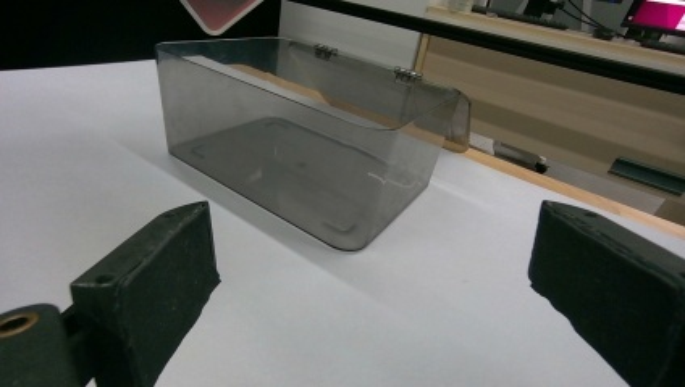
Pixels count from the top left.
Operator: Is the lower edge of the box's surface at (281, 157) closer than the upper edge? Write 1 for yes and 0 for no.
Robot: 0
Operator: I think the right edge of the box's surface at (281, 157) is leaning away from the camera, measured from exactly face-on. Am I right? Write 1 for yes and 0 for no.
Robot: 0
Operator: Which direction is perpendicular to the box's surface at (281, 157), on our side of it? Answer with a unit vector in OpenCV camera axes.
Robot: x=-0.54, y=0.39, z=-0.75
